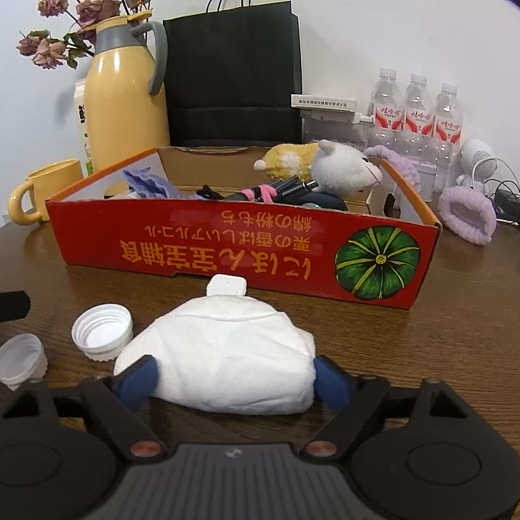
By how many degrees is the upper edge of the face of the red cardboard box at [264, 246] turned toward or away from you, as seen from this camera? Toward me by 31 deg.
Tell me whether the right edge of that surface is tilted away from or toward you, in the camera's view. Toward me.
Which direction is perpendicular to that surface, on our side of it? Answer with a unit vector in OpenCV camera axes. x=-0.20, y=0.54, z=-0.82
